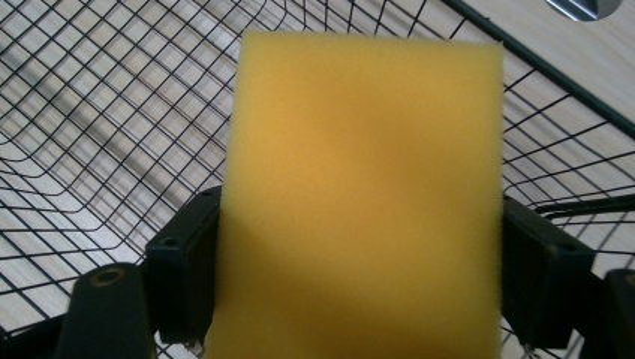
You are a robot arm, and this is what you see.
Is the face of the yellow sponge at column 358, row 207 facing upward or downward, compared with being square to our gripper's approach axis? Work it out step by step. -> Normal (right, down, forward): [-0.03, -0.05, -1.00]
Fingers: [-0.01, -0.31, 0.95]
Result: up
